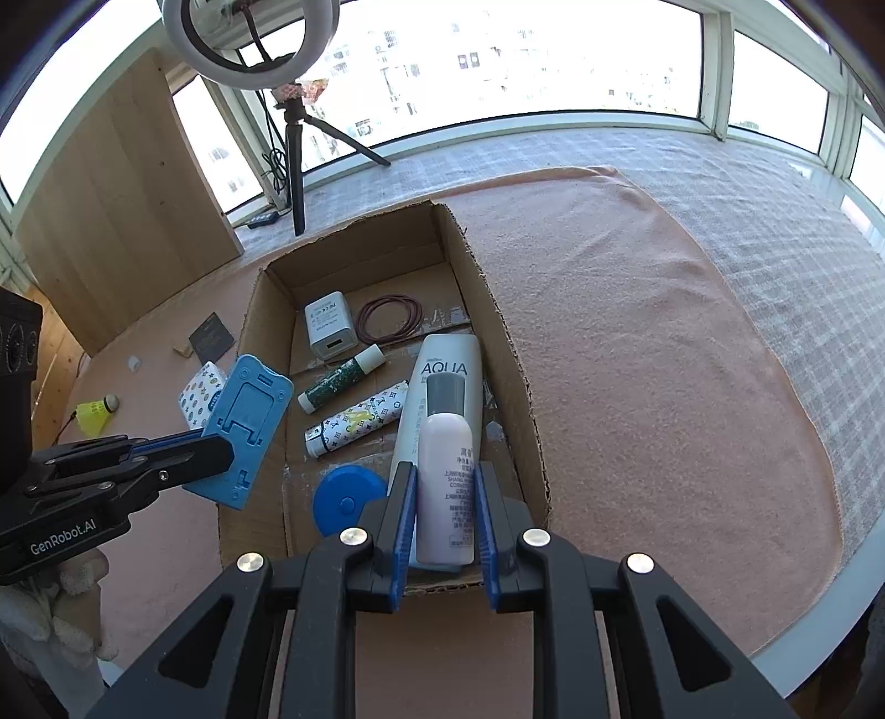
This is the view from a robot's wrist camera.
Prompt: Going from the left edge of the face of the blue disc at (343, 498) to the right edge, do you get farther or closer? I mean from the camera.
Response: closer

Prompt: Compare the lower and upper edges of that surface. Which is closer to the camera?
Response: the lower edge

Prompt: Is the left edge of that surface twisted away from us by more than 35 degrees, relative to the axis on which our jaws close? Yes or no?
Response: no

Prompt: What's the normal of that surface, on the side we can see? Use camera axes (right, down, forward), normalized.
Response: (-0.23, -0.53, -0.82)

